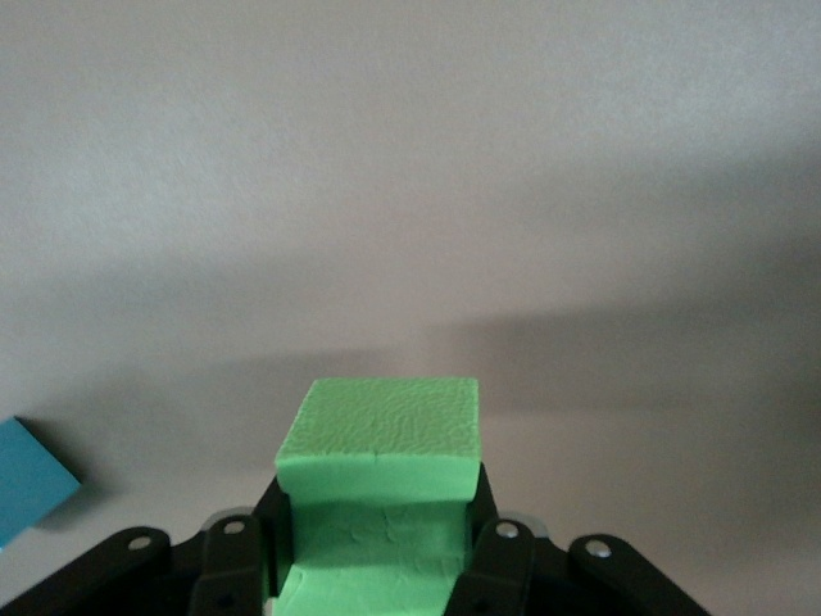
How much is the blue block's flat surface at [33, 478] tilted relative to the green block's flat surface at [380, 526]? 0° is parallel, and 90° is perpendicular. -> 86 deg.
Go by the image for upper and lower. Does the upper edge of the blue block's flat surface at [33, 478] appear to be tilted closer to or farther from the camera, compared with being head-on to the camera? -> Farther from the camera.
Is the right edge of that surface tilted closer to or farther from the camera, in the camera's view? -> Farther from the camera.
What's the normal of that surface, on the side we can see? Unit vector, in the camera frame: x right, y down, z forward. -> x=0.79, y=-0.57, z=-0.21
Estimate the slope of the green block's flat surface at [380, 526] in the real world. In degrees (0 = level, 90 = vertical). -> 4 deg.
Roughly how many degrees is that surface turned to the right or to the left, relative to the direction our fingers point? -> To the left by 2 deg.
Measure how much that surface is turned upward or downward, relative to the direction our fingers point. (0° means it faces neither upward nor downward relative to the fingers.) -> Downward by 6 deg.
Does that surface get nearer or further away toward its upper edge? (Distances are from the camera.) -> Nearer.
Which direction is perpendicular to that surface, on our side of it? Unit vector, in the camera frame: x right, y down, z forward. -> x=-0.04, y=0.18, z=-0.98
